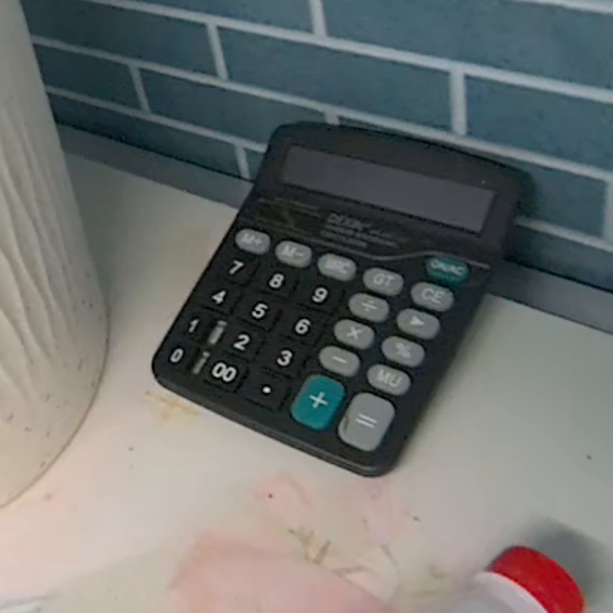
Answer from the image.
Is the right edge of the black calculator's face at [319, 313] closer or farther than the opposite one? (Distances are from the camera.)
closer
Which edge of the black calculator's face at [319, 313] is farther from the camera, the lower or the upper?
upper
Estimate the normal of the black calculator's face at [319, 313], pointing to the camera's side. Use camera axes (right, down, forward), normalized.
(-0.19, -0.51, -0.84)
